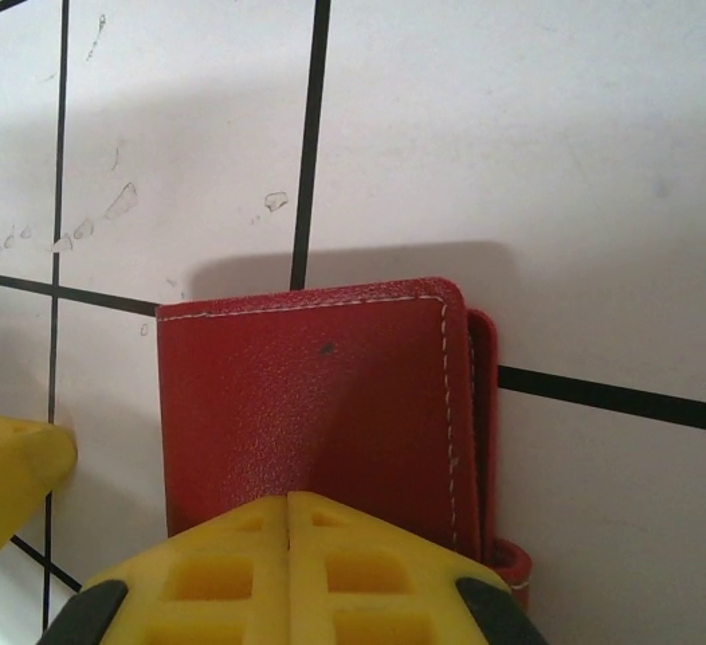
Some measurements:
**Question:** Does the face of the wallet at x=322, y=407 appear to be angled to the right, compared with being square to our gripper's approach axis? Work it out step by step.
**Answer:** Normal (right, down, forward): (-0.42, 0.04, -0.91)
Fingers: (-0.12, -0.44, 0.89)
Result: No.

